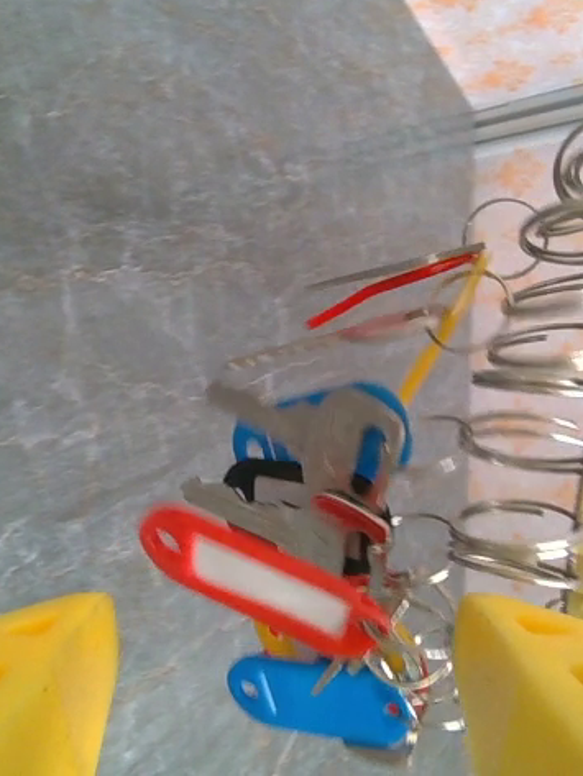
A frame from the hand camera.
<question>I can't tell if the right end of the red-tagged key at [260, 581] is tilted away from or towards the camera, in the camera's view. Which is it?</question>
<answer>away from the camera</answer>
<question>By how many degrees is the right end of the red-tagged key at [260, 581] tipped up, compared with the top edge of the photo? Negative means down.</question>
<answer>-26</answer>
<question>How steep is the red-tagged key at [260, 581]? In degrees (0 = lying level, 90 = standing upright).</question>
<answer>42 deg</answer>
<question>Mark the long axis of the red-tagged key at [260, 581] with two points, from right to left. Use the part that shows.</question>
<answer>[382, 640] and [142, 523]</answer>
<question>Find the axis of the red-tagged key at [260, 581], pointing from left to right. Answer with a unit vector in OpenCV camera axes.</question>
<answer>[0.88, 0.46, 0.11]</answer>
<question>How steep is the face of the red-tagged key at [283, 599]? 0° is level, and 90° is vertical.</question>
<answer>56 deg</answer>
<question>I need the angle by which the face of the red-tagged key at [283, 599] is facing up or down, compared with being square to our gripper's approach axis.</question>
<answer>up by 15 deg</answer>
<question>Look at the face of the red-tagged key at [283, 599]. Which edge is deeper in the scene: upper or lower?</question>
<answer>the lower edge</answer>
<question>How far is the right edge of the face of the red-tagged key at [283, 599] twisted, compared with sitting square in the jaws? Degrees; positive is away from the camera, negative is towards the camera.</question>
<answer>2</answer>
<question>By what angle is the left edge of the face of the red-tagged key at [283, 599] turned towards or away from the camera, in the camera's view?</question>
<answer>towards the camera by 2 deg</answer>
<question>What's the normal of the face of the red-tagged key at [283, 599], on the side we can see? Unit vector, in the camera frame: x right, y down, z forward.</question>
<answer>[0.04, 0.20, -0.98]</answer>
